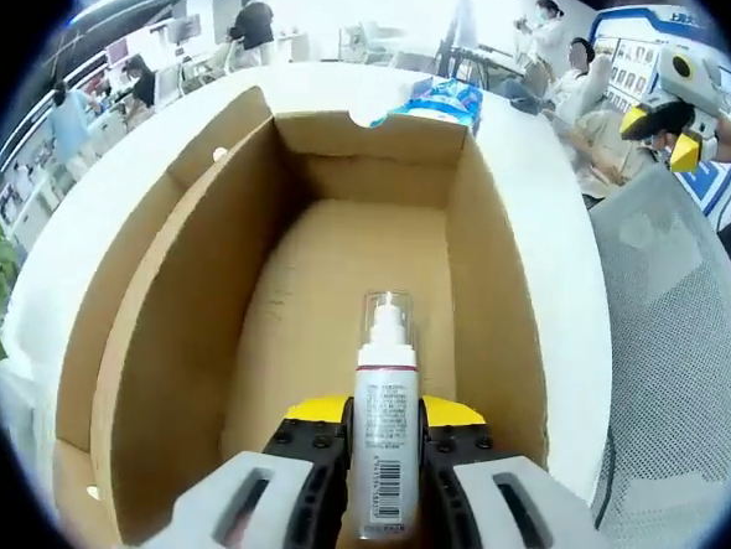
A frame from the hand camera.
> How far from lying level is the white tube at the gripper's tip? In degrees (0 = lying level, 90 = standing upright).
11 degrees
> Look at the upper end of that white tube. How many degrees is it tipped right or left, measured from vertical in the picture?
0 degrees
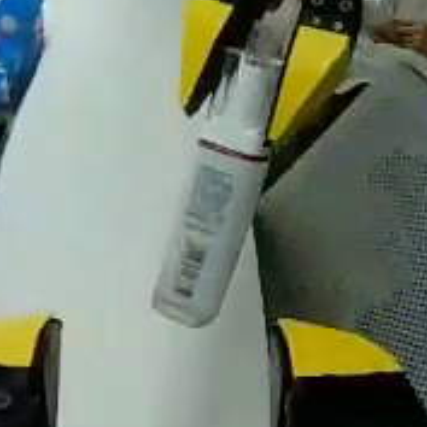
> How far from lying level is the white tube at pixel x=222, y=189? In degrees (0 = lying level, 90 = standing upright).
62 degrees
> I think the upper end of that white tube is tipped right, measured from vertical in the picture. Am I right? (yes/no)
Yes
